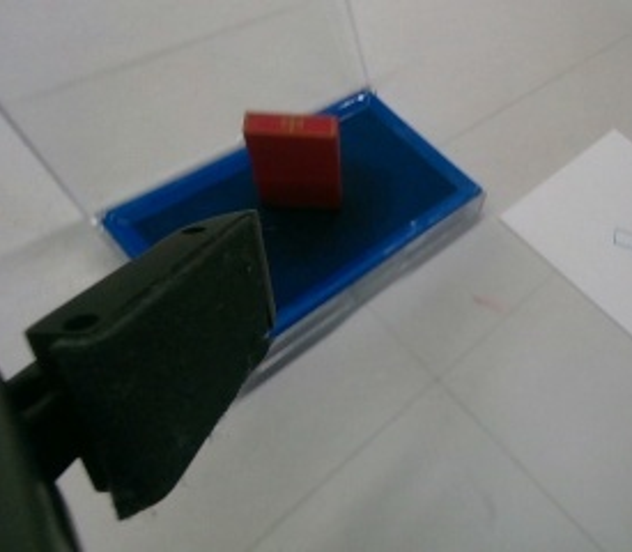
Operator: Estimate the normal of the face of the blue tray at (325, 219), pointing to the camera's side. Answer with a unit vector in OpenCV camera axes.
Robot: (-0.09, -0.51, -0.85)
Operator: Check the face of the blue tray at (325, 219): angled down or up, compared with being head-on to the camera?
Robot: up
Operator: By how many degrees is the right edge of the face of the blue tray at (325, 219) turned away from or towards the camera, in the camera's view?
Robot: towards by 5°
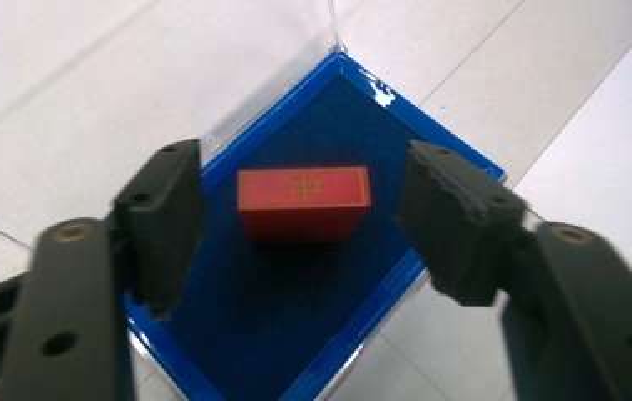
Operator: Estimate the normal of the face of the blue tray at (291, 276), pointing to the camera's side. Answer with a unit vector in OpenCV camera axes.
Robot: (0.07, -0.33, -0.94)
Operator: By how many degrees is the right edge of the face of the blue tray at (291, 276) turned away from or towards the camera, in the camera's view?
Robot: away by 1°
